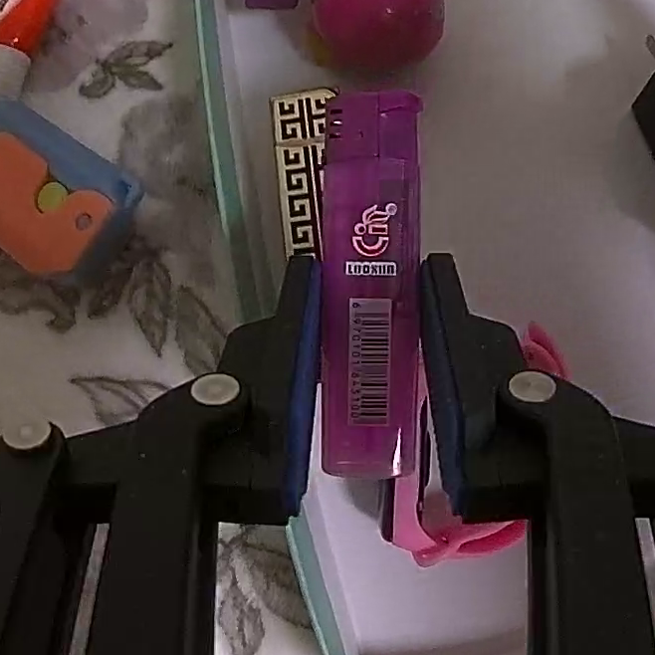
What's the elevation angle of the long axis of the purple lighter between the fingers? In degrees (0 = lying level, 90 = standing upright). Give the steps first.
Ends: lower <371, 478>; upper <369, 90>
Axis, upper to lower (right, down, forward): x=0.00, y=1.00, z=0.08
Up: x=-0.10, y=-0.06, z=-0.99
Result: 8 deg

